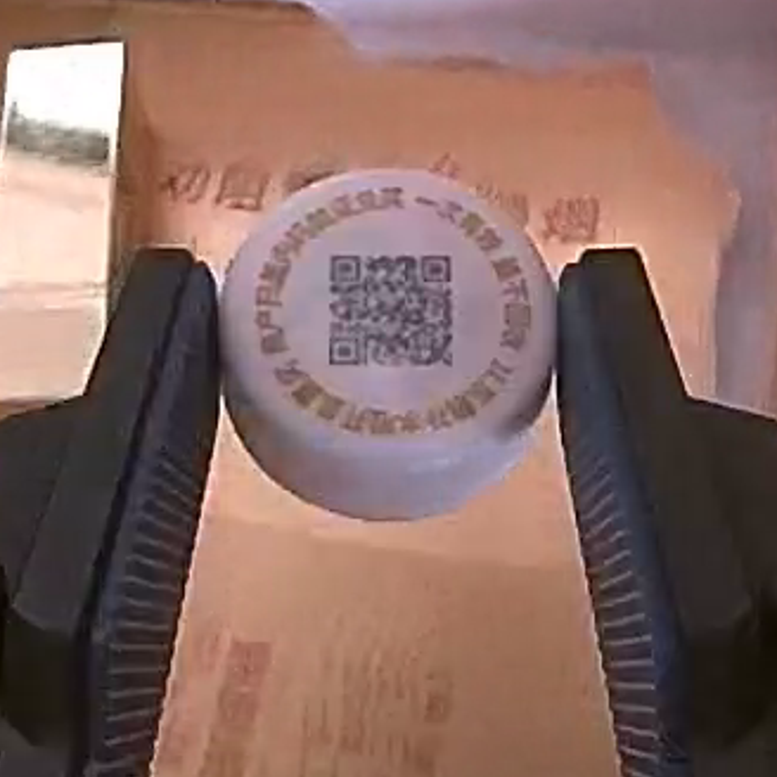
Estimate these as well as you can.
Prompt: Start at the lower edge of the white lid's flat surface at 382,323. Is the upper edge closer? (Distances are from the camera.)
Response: No

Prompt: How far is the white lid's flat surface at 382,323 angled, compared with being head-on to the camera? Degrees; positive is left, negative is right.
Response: -1

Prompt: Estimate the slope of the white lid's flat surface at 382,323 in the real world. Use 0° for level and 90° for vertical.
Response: 8°

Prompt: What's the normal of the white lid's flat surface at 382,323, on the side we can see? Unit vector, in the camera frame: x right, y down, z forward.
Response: [0.02, -0.36, -0.93]

